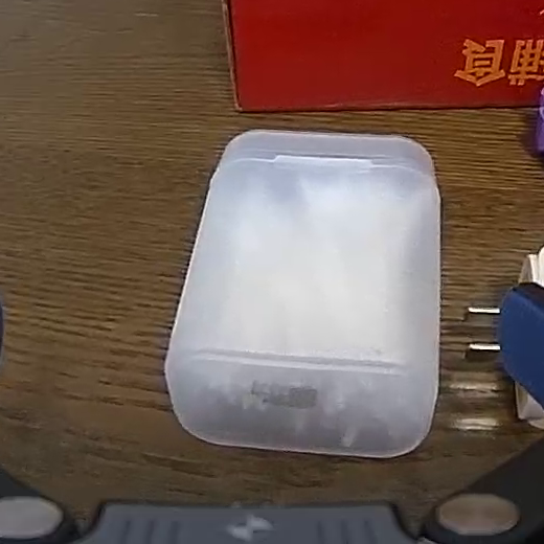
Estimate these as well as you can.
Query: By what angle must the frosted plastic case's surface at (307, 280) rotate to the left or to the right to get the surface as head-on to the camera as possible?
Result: Turn it 2 deg left
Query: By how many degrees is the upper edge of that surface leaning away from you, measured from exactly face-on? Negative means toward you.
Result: 38
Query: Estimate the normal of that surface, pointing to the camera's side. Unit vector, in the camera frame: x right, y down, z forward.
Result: (0.00, -0.63, -0.78)
